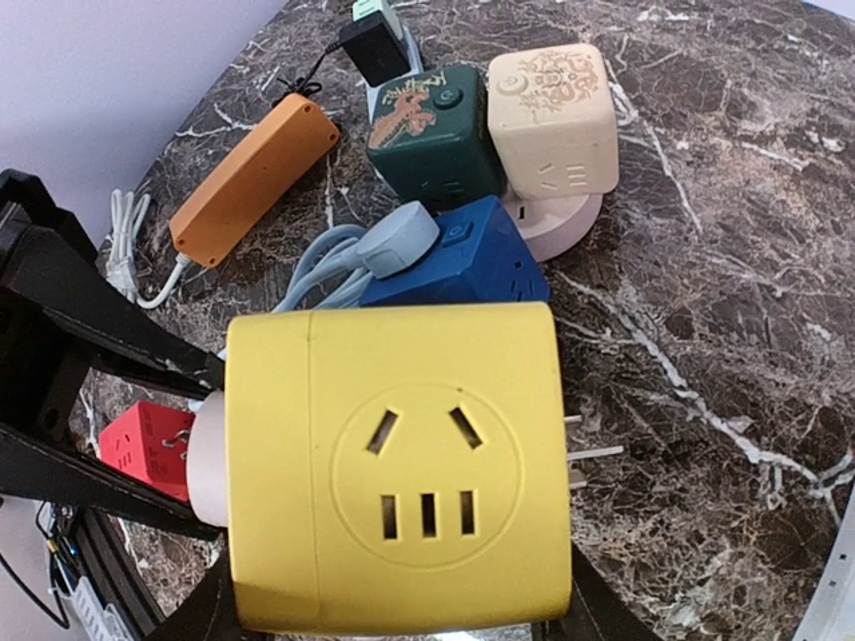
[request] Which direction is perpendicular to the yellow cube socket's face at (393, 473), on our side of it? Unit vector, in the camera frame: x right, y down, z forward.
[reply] [0.05, -0.26, -0.97]
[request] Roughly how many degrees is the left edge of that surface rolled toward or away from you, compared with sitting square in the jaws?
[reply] 2° toward
